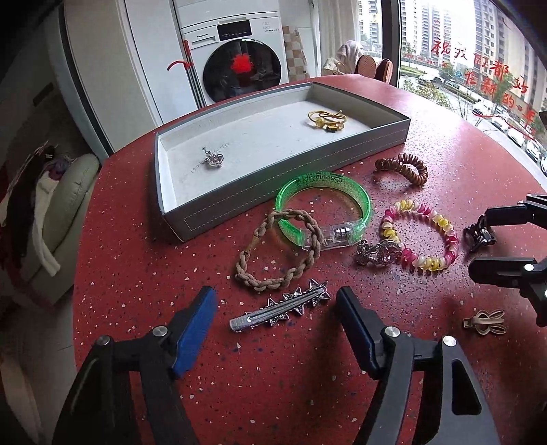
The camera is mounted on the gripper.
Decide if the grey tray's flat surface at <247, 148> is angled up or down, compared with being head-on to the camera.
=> Up
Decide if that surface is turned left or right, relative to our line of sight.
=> Left
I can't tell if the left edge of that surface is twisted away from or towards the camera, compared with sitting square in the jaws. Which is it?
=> Away
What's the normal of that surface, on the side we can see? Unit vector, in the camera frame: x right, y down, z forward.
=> (-0.13, -0.64, -0.76)
